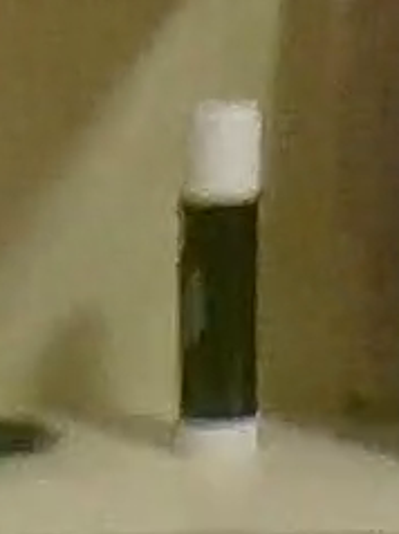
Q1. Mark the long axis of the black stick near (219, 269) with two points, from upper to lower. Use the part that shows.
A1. (228, 100) and (211, 440)

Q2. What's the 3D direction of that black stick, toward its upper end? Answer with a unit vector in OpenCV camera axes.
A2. [0.03, -0.98, -0.18]

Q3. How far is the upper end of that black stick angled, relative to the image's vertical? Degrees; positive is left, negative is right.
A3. -3

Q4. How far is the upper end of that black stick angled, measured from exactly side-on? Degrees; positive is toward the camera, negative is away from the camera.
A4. 10

